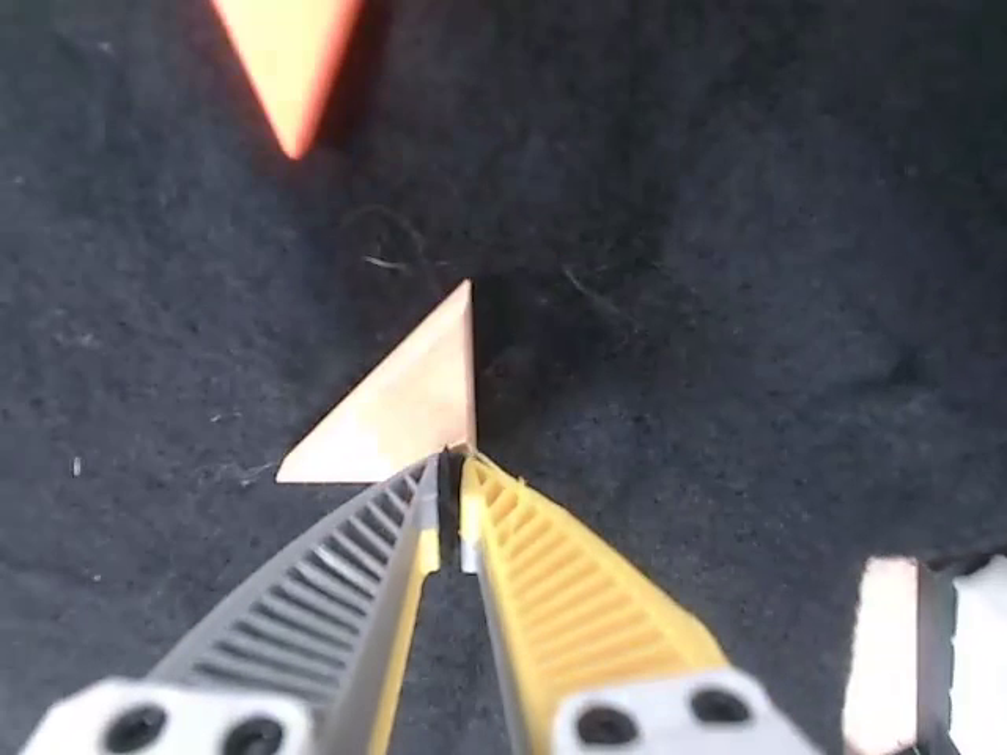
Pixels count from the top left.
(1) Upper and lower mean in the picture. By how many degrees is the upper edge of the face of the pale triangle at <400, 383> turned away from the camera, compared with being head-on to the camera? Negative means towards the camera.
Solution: -16
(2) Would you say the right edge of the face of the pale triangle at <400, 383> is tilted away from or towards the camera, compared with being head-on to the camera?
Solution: towards
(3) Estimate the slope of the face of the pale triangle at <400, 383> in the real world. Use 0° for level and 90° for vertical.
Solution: 13 degrees
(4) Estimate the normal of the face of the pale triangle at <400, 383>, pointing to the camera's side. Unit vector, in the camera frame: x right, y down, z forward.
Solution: [-0.21, 0.25, -0.94]
